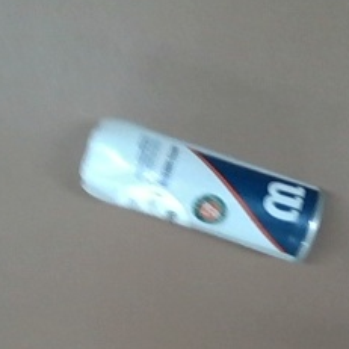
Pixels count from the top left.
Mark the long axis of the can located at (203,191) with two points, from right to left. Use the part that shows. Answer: (317,231) and (86,151)
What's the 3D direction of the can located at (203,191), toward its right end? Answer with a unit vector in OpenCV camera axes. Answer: x=0.94, y=0.32, z=-0.11
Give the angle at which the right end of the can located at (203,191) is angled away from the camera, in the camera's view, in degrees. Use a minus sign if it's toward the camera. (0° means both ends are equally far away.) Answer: -3
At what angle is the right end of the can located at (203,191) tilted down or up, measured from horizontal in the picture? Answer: Down by 19°.
